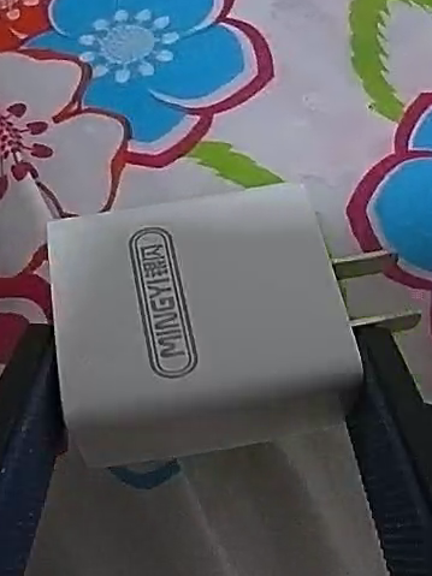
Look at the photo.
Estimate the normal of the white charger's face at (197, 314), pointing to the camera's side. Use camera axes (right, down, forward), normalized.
(-0.02, -0.49, -0.87)
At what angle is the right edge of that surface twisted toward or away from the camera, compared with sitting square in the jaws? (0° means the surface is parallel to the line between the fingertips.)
toward the camera by 2°
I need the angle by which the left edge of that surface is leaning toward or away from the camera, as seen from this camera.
away from the camera by 3°
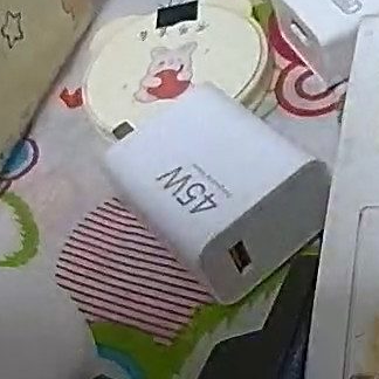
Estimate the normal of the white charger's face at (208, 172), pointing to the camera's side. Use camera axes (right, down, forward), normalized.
(-0.33, -0.64, -0.70)
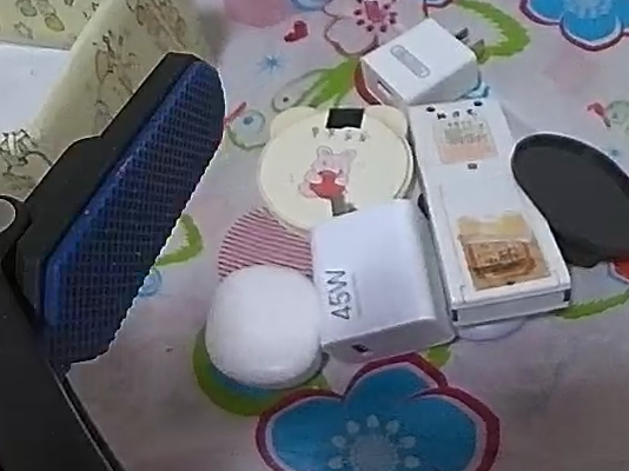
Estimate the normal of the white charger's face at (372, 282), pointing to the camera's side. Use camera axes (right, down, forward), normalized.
(-0.42, -0.45, -0.79)
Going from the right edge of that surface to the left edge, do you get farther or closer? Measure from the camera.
farther
